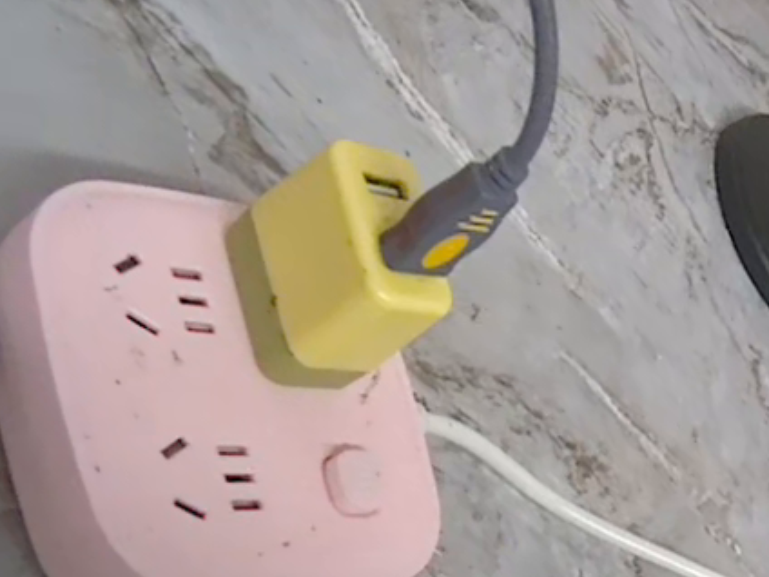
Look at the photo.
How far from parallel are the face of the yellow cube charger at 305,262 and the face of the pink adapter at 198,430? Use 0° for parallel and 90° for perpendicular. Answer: 89 deg
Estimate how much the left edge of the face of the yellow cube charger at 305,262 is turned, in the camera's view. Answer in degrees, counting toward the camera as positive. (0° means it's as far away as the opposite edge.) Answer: -52
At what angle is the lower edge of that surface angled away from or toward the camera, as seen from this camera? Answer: toward by 8 deg
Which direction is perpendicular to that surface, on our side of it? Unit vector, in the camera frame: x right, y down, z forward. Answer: (-0.75, -0.08, -0.66)
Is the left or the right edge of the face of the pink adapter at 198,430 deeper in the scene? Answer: right
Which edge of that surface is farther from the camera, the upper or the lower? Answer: upper
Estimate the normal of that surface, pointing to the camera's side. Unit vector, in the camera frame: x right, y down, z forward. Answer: (0.61, -0.44, -0.66)
